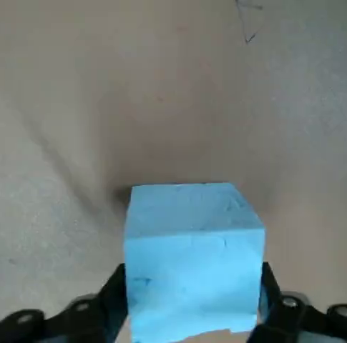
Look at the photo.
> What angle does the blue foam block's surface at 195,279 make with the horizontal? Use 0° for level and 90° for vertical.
4°
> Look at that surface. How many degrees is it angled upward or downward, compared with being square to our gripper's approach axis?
7° down
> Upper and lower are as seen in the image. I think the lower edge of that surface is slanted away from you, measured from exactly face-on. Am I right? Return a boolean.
true
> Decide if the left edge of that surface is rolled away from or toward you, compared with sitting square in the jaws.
toward
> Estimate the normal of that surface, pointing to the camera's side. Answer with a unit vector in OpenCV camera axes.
(0.04, 0.23, -0.97)
